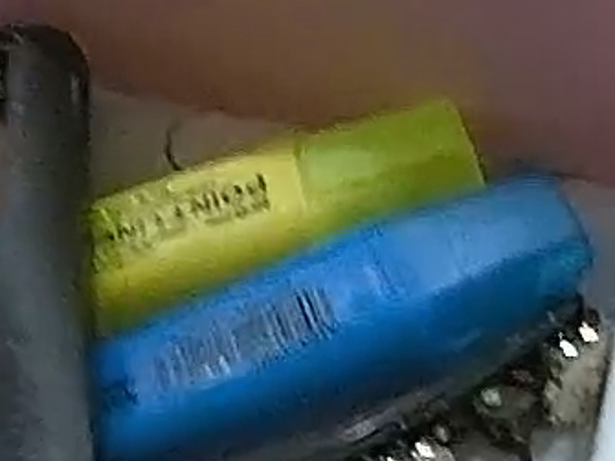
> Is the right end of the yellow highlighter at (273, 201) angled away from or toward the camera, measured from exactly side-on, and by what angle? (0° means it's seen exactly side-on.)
5 degrees toward
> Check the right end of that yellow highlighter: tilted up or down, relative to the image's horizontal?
up
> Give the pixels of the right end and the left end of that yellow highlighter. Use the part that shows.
(469, 131) and (76, 271)
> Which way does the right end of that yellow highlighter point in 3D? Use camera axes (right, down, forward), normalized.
(0.94, -0.33, -0.06)
